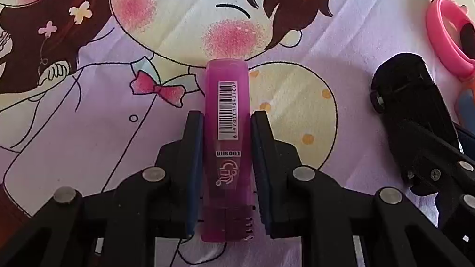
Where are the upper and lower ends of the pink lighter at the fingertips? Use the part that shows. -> <226, 59> and <228, 242>
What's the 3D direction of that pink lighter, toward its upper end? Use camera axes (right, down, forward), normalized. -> x=-0.02, y=-0.99, z=0.15
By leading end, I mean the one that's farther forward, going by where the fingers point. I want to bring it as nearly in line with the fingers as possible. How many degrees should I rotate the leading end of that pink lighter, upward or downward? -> turn it downward by 49°
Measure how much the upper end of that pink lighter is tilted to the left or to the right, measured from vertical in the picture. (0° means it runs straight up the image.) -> to the left by 1°
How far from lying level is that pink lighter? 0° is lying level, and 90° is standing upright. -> 3°
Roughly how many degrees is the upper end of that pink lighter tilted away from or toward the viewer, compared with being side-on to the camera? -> away from the viewer by 6°
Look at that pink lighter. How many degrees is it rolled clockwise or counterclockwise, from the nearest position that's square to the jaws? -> counterclockwise by 1°
